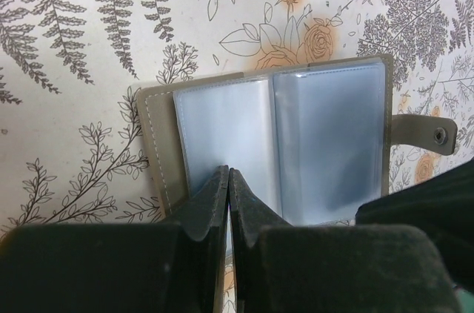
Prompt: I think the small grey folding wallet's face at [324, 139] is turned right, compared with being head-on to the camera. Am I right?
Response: yes

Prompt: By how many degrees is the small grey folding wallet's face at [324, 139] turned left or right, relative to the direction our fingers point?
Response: right by 14 degrees

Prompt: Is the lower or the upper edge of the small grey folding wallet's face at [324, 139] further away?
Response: lower

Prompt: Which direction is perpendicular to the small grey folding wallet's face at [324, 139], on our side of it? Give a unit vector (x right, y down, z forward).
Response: [0.23, 0.34, -0.91]

